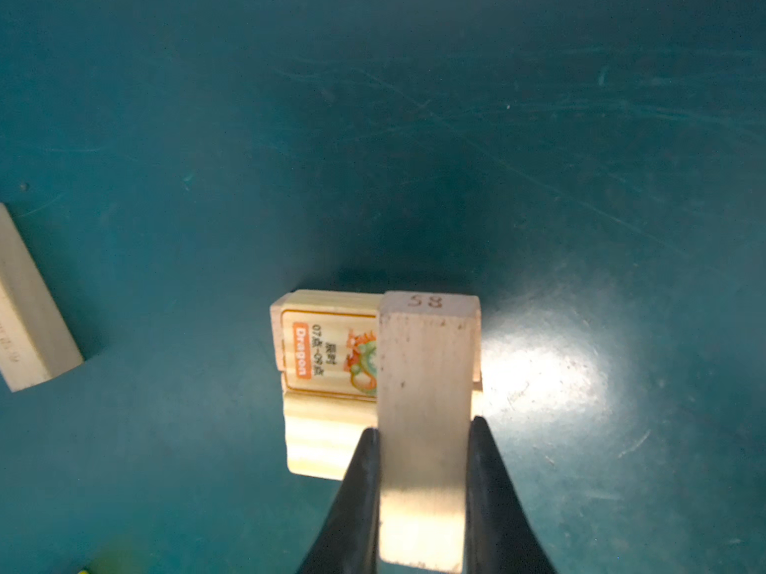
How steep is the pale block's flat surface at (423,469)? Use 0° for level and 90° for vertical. 8 degrees.
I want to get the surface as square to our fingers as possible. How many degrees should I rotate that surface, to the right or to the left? Turn it to the right by 5 degrees.
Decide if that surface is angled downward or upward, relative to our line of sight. Downward.
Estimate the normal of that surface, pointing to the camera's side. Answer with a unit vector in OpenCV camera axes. x=-0.14, y=0.20, z=-0.97
